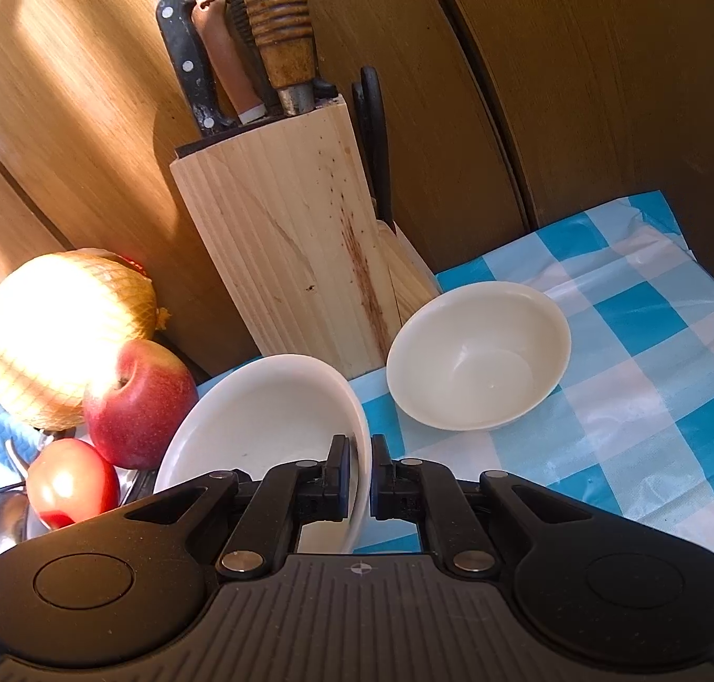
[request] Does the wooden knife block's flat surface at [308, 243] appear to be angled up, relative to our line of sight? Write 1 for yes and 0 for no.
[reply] 0
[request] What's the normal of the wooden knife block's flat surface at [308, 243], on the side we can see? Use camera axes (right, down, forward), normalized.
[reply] x=0.08, y=0.65, z=-0.75
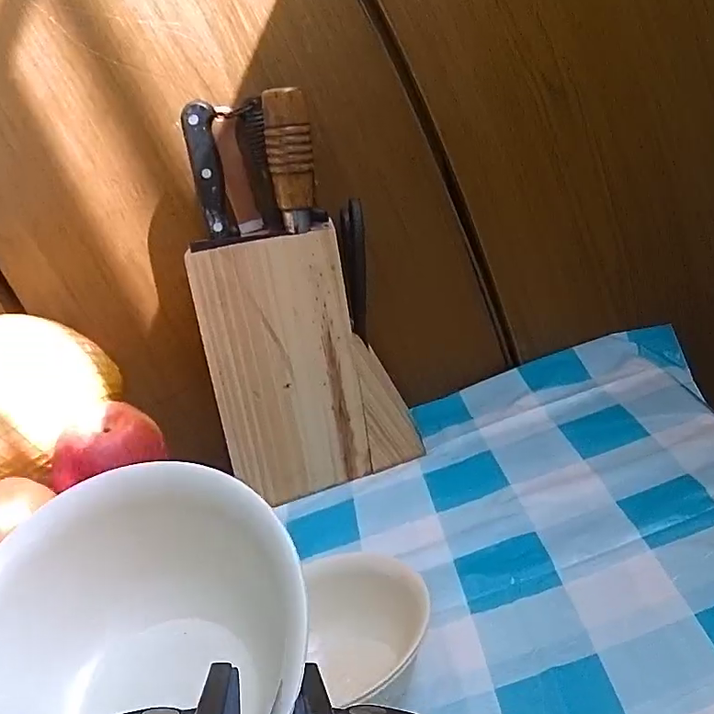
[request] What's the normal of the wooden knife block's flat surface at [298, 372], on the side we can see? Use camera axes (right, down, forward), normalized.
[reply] x=0.07, y=0.31, z=-0.95
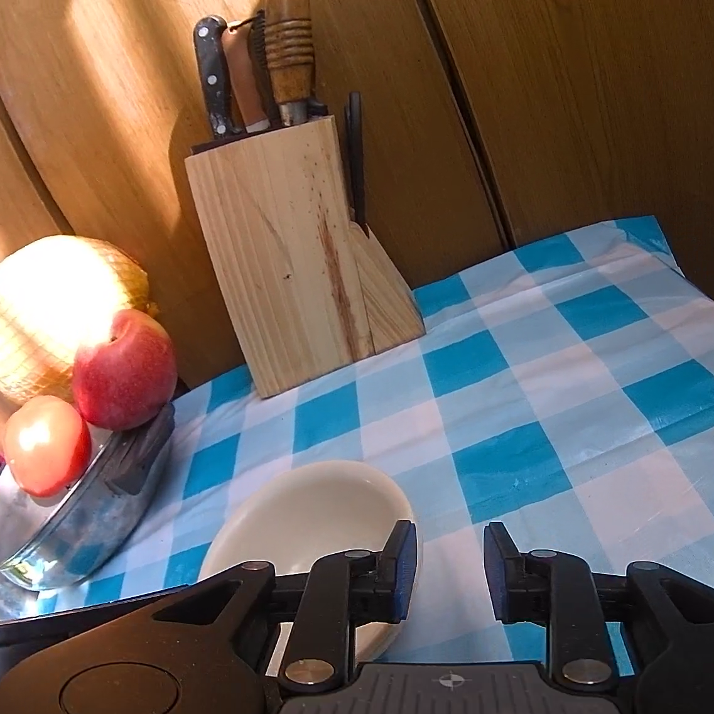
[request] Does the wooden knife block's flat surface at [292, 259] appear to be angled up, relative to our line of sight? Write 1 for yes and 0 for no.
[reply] 0
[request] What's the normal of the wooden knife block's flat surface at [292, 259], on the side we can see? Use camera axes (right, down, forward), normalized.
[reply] x=0.02, y=0.52, z=-0.85
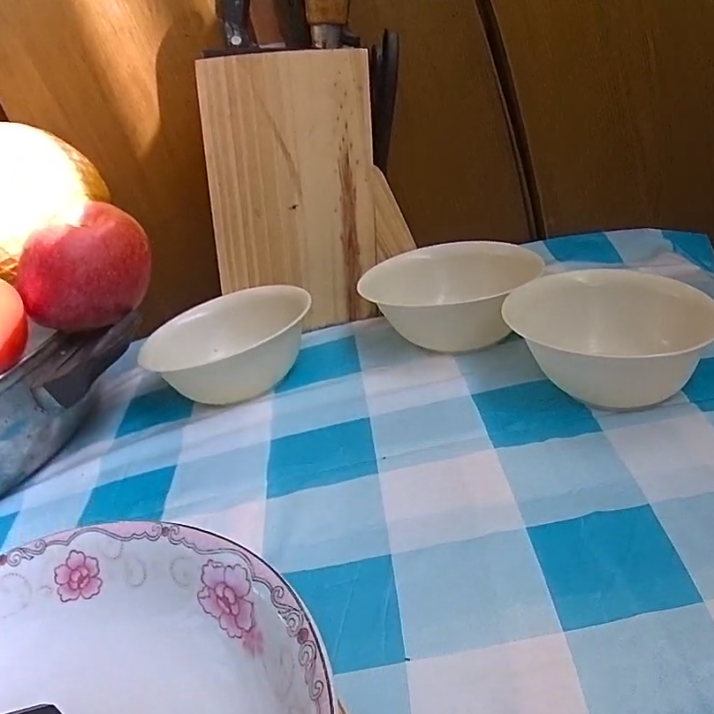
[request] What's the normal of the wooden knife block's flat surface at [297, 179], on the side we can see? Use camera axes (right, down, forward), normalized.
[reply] x=0.05, y=0.41, z=-0.91
